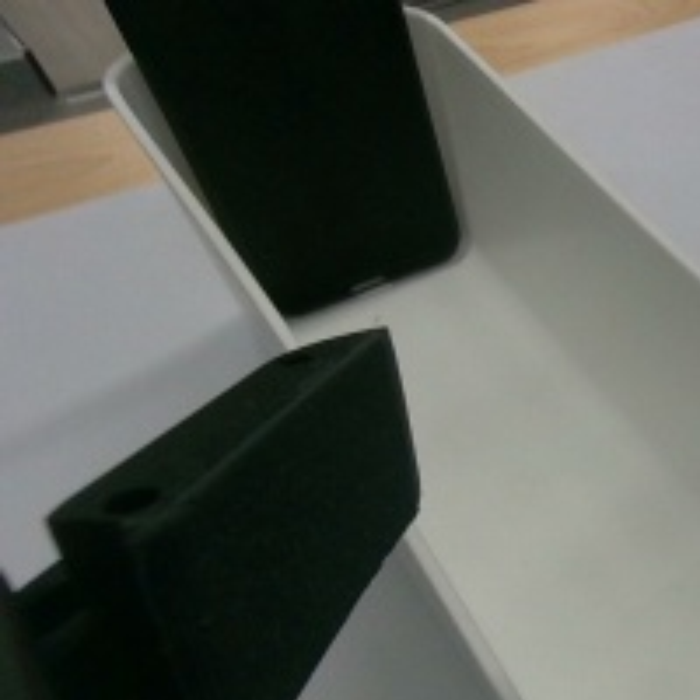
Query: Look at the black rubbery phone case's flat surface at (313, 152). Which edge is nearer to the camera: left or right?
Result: left
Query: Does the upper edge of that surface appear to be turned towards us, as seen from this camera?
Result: yes
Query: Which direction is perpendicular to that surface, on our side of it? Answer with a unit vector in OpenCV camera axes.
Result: [0.31, 0.50, -0.81]
